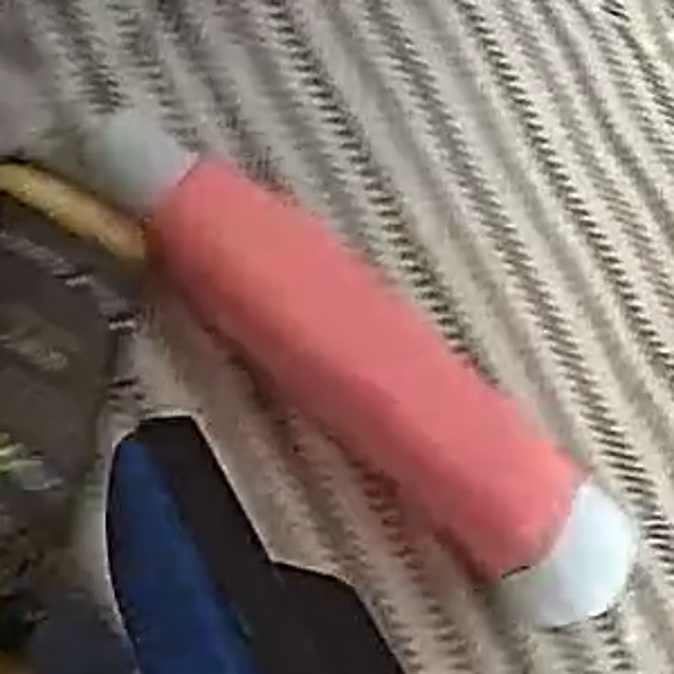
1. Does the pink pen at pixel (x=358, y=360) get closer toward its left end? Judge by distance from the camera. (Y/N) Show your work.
Ends: left (x=96, y=116); right (x=611, y=607)
Axis, right to left (right, down, forward): (-0.72, -0.67, -0.20)
Result: Y
